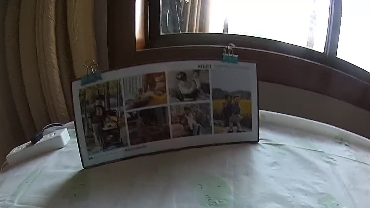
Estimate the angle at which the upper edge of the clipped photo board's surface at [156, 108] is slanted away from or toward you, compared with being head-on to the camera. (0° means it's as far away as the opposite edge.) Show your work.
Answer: Normal (right, down, forward): x=0.16, y=-0.05, z=-0.99
Result: 2° away
